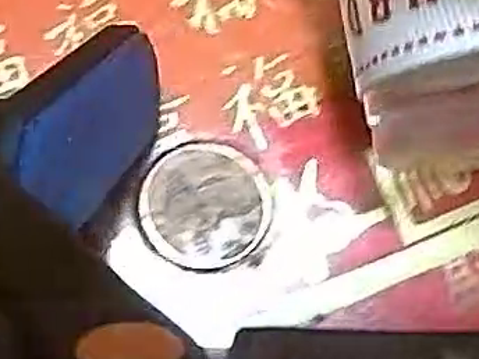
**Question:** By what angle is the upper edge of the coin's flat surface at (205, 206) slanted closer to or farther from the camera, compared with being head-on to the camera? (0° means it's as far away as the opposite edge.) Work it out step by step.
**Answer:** Normal (right, down, forward): [0.07, -0.15, -0.99]
Result: 7 degrees farther.

